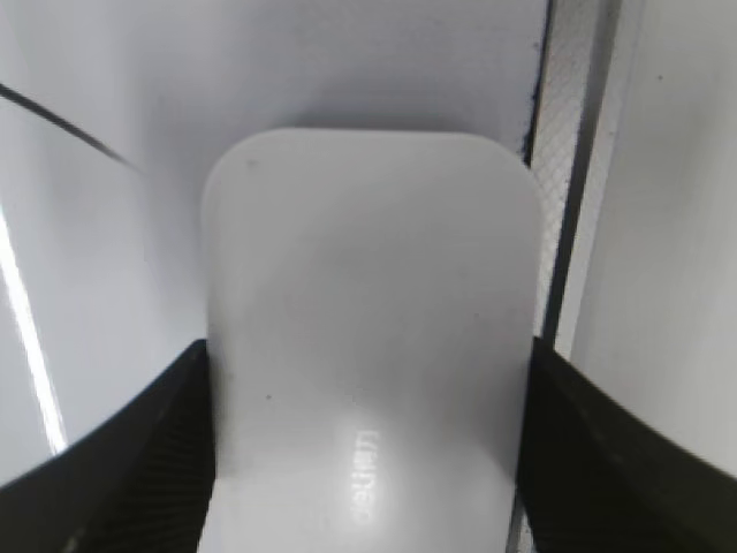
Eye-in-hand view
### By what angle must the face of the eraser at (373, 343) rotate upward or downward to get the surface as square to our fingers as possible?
turn it downward by 12 degrees

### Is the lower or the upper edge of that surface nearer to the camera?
the upper edge

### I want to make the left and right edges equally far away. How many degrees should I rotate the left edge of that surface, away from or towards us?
turn it away from us by 1 degree

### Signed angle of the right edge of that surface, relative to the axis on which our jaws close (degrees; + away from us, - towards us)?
-1

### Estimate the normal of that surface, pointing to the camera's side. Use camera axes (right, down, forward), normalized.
x=0.00, y=0.24, z=-0.97

